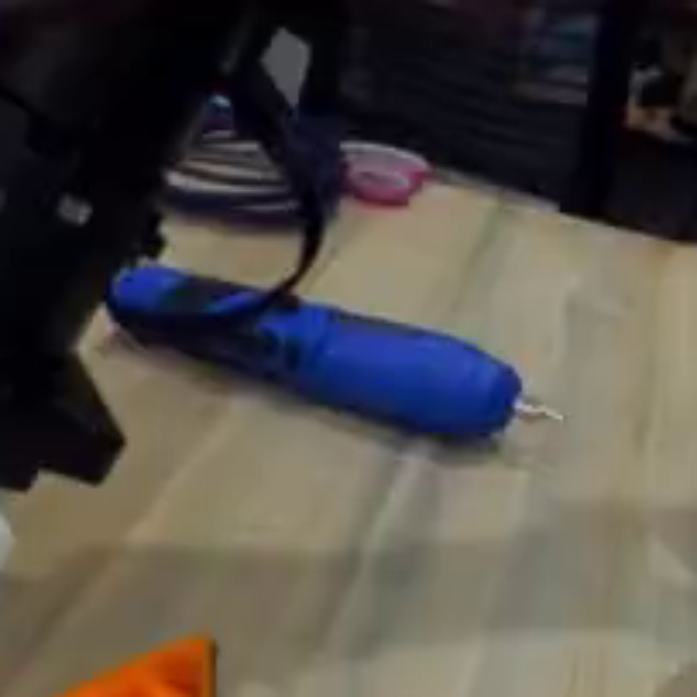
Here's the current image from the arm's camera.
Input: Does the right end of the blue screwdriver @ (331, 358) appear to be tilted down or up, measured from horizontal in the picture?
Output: Down
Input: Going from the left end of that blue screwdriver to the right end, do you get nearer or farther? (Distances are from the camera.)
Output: Nearer
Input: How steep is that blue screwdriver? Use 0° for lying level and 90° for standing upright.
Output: 1 degree
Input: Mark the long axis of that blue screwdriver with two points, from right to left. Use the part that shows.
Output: (554, 425) and (110, 291)
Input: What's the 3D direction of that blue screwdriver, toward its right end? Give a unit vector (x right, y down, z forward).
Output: [0.94, 0.28, -0.20]
